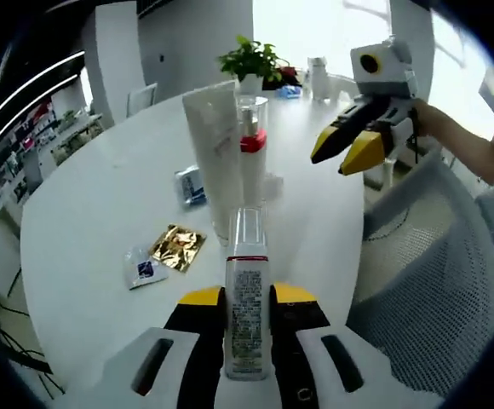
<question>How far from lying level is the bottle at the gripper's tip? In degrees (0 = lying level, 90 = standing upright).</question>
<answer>10 deg.</answer>
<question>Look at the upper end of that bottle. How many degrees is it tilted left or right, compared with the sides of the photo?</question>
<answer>0 deg.</answer>
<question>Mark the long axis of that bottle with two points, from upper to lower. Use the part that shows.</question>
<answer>(246, 207) and (247, 380)</answer>
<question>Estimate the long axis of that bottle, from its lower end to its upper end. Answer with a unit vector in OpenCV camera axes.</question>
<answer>[-0.02, -0.83, 0.56]</answer>
